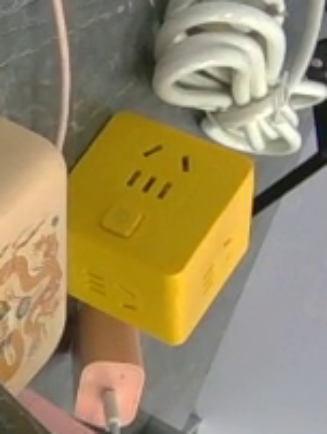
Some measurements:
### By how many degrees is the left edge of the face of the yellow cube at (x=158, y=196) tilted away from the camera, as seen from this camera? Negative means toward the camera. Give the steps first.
Normal (right, down, forward): x=-0.01, y=-0.54, z=-0.84
Result: 1

